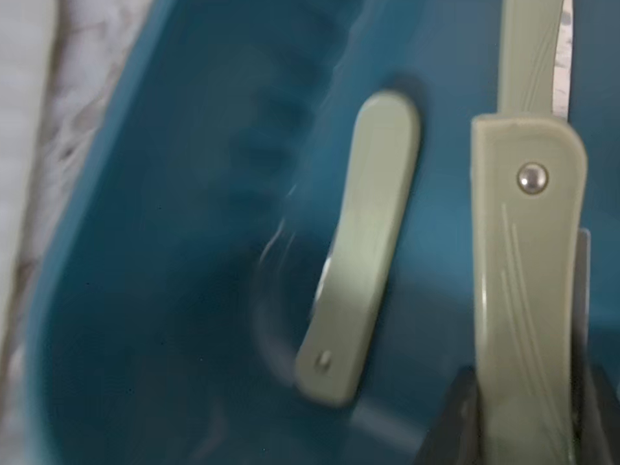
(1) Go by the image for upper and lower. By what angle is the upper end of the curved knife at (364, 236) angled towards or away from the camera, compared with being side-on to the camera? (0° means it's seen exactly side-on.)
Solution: 12 degrees towards.
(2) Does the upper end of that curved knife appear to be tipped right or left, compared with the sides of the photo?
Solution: Right.
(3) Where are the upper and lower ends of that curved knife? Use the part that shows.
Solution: (399, 94) and (323, 406)
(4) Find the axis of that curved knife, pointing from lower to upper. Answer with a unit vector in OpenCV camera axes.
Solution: x=0.20, y=-0.96, z=-0.21
